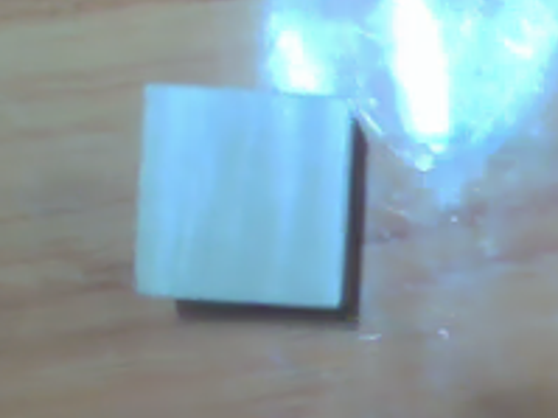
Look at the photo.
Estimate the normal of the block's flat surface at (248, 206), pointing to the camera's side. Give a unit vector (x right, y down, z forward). x=-0.13, y=-0.04, z=-0.99
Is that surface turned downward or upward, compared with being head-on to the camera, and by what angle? 2° up
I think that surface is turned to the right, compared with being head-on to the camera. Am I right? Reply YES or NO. NO
